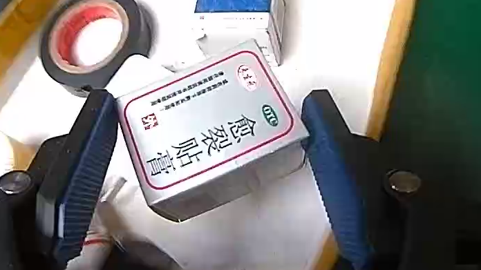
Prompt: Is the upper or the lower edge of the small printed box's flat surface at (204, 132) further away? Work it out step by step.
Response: Normal (right, down, forward): x=-0.08, y=-0.40, z=-0.91
Result: Upper.

